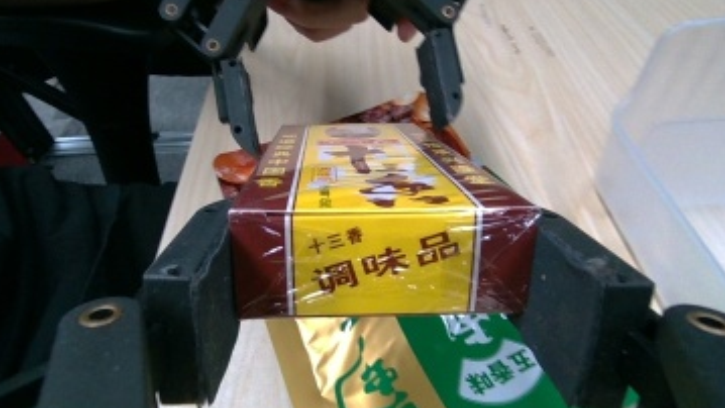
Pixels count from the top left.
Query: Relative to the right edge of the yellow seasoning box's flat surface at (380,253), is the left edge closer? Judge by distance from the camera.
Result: yes
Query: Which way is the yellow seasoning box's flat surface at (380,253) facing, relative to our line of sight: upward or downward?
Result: down
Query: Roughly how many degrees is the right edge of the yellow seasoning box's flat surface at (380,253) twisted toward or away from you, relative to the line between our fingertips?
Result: away by 1°
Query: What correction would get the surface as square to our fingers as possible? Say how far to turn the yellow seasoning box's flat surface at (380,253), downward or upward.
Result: turn it down by 4°
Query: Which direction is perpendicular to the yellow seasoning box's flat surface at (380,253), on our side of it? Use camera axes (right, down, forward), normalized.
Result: [0.09, 0.24, -0.97]
